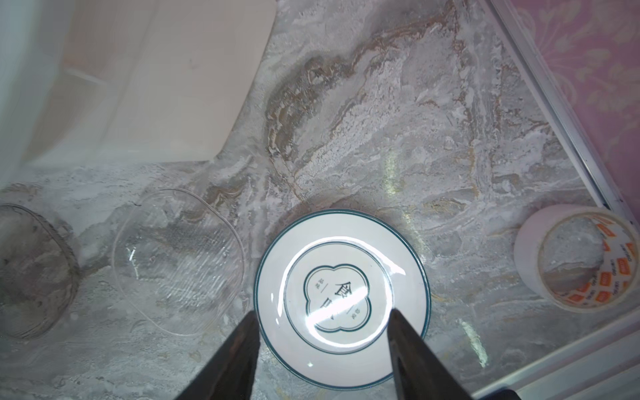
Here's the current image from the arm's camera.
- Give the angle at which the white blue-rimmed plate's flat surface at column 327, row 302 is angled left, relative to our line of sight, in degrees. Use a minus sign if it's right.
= 5
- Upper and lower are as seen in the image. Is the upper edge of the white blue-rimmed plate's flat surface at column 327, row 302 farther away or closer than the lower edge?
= closer
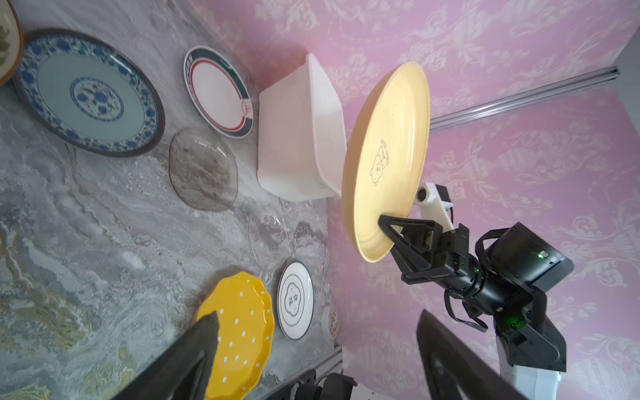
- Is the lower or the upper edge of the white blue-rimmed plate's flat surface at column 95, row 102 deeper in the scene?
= upper
